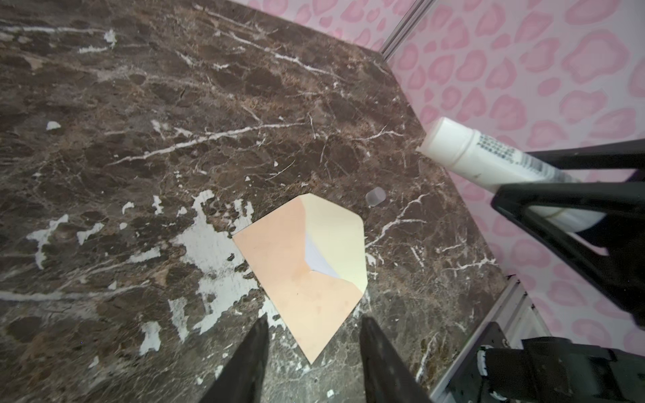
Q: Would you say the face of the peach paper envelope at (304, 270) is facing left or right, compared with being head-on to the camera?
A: right
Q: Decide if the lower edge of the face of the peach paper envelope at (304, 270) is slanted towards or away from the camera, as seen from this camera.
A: towards
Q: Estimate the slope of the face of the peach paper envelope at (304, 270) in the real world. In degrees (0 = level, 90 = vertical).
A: 2 degrees
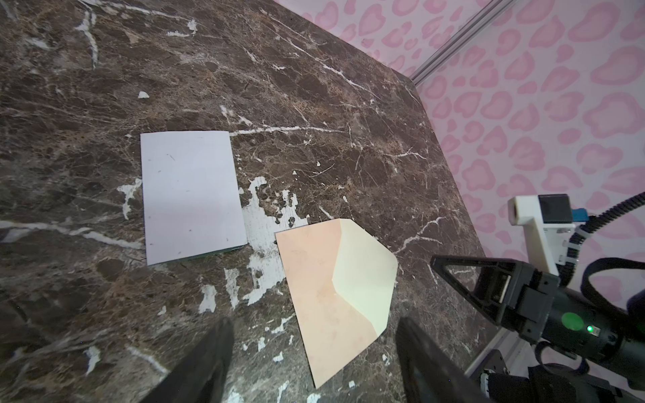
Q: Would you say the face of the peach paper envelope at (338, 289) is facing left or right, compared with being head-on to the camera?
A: right
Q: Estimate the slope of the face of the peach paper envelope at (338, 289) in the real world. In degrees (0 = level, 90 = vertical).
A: 0 degrees
